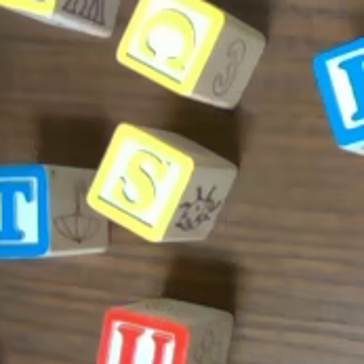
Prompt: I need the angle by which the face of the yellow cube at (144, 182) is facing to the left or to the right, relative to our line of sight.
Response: 34 degrees left

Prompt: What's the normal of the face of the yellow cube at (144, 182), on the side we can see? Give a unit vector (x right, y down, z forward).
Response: [-0.52, -0.04, -0.85]

